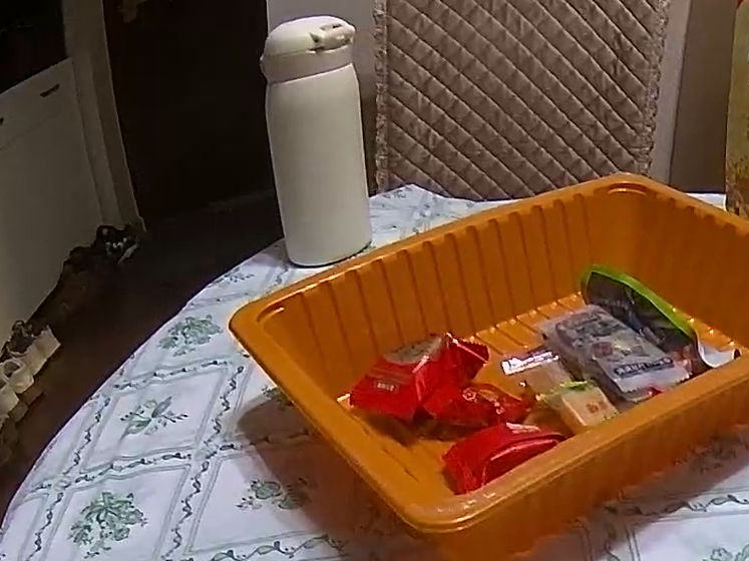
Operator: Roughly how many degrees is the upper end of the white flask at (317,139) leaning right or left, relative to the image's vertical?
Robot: Left by 4°.
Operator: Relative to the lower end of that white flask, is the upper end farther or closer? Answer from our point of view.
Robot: Closer.
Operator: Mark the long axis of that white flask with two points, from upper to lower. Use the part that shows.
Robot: (312,15) and (329,265)
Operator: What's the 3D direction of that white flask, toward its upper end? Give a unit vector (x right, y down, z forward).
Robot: (-0.13, -0.89, -0.43)
